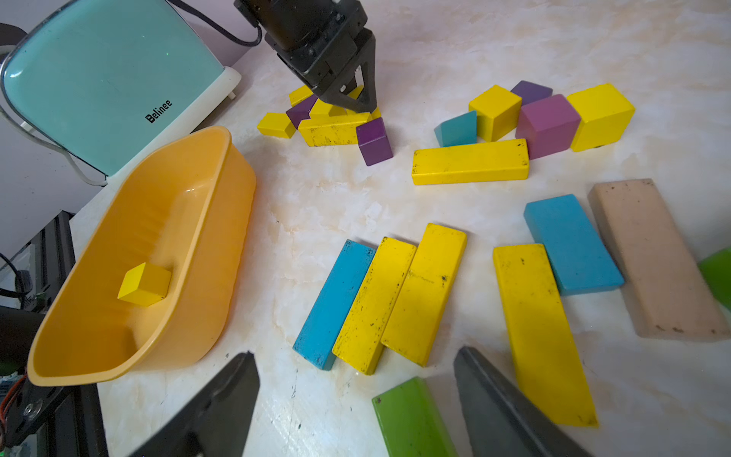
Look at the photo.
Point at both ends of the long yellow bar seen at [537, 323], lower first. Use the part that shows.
[564, 424] and [515, 243]
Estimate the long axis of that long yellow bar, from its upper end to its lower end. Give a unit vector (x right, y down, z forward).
(-0.06, 0.86, -0.51)
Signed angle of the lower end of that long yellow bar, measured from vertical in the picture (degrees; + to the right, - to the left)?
15
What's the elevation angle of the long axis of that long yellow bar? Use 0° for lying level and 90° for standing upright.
1 degree
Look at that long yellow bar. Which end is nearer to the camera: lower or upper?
lower
